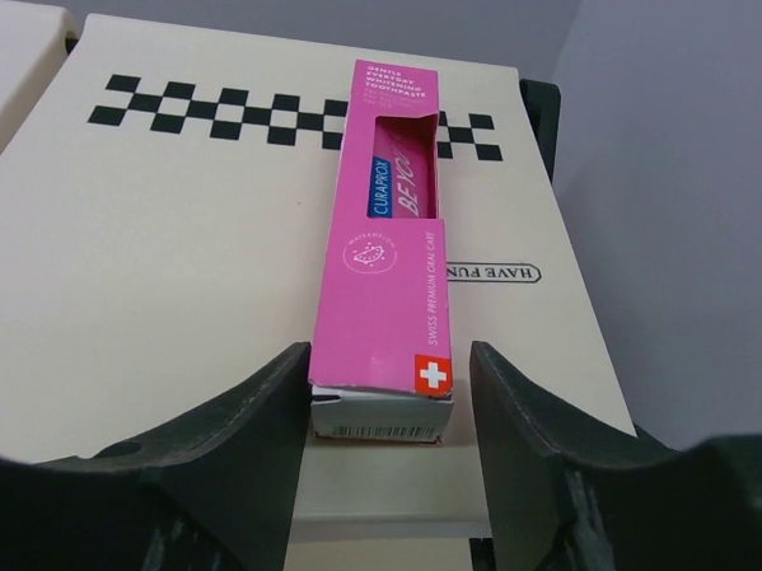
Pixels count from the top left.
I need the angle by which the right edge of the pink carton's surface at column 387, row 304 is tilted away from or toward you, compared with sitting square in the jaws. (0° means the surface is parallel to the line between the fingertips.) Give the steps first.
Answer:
Normal (right, down, forward): [0.03, -0.61, -0.79]
Line between the fingertips: [1.00, -0.01, -0.06]
Result: 5 degrees away from me.
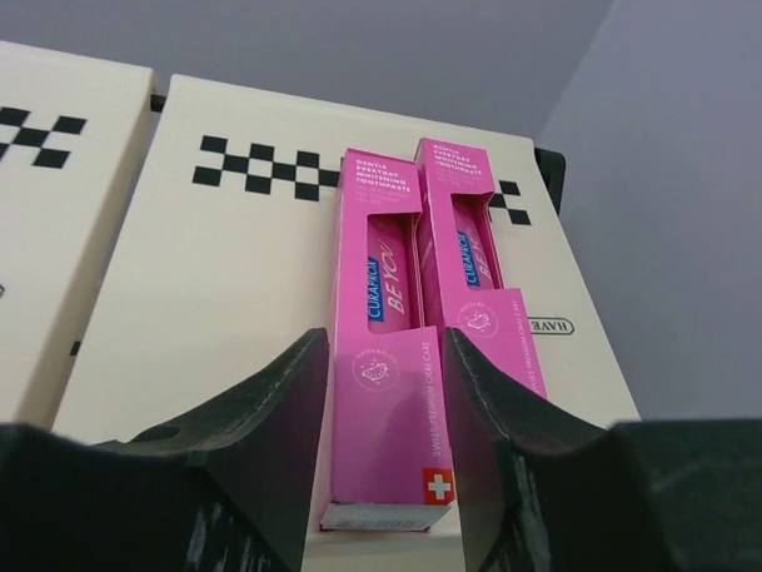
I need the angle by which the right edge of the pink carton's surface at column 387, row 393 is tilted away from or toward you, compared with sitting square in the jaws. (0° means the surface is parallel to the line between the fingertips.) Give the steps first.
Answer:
Normal (right, down, forward): [0.22, -0.62, -0.76]
Line between the fingertips: [1.00, -0.01, -0.05]
Result: 15 degrees away from me.
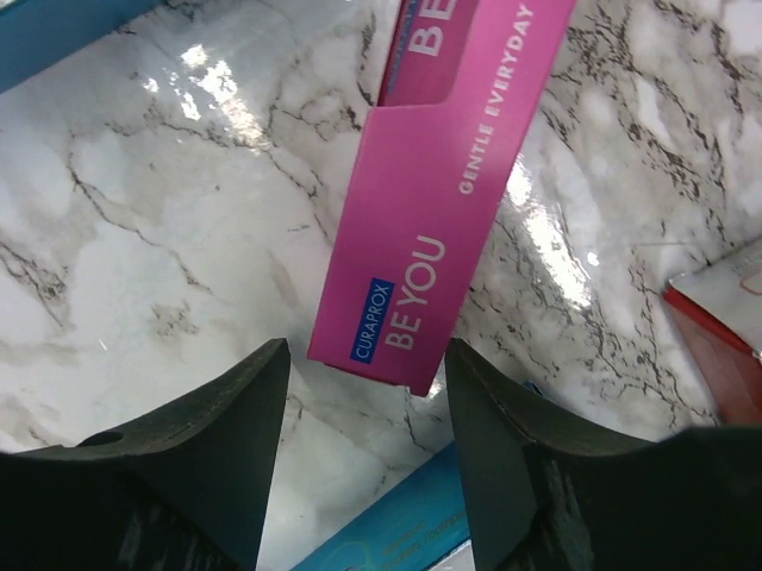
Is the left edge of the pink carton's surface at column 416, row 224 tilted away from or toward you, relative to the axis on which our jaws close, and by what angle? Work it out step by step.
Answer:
Normal (right, down, forward): [-0.10, 0.39, -0.92]
Line between the fingertips: [1.00, -0.01, -0.01]
Result: 6 degrees away from me.
